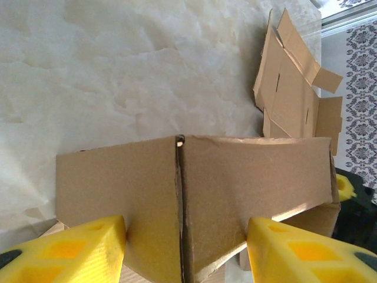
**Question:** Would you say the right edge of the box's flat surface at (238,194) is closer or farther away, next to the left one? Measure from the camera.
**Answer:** Farther away

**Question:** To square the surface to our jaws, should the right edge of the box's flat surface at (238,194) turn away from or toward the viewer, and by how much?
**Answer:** Turn it toward the viewer by 42 degrees

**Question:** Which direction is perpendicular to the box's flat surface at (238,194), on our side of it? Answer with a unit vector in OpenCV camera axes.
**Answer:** (0.68, -0.08, -0.73)

